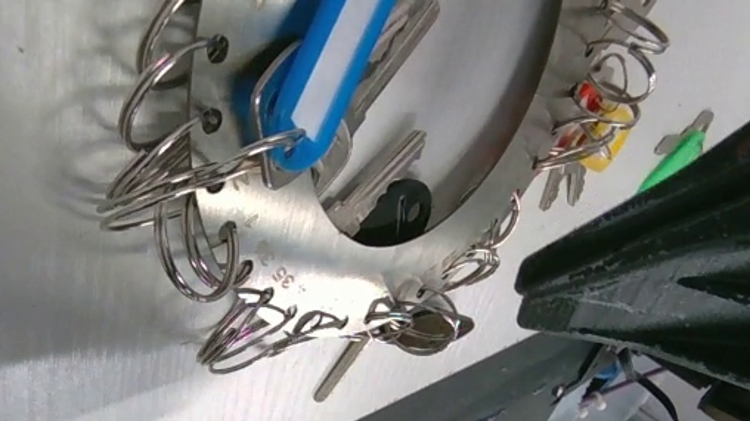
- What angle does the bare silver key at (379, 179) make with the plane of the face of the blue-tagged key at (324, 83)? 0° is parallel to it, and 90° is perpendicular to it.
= 4°
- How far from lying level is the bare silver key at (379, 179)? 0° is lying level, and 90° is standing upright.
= 3°
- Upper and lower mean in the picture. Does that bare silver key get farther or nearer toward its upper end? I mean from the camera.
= Farther
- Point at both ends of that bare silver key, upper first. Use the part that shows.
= (424, 131) and (335, 225)
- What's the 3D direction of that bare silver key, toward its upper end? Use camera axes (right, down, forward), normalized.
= [0.64, -0.67, 0.38]
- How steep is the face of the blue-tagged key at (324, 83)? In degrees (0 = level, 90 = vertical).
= 16°
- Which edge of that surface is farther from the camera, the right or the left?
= Right
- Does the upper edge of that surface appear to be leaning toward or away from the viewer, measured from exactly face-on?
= Toward
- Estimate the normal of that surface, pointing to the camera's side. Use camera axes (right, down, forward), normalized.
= [0.61, 0.27, -0.74]
